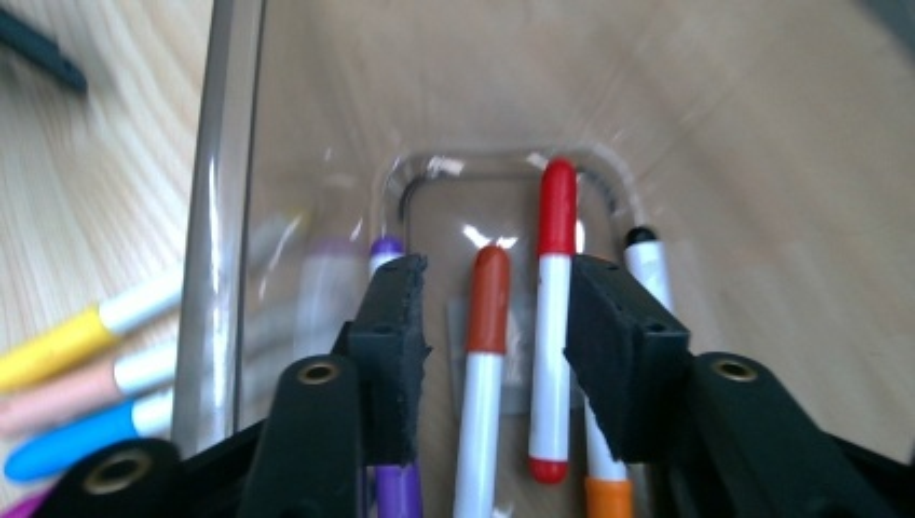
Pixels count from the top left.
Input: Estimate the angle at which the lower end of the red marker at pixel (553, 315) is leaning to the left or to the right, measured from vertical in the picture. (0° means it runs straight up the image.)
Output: 2° left.
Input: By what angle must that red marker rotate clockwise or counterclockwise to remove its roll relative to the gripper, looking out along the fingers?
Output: Turn it 4° CCW.
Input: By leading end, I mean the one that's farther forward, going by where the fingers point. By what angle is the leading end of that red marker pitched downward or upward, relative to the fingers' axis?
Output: 60° up.
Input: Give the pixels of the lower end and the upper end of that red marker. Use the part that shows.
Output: (548, 483) and (557, 158)
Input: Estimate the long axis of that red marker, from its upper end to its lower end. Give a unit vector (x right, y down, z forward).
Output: (-0.07, 0.98, -0.21)
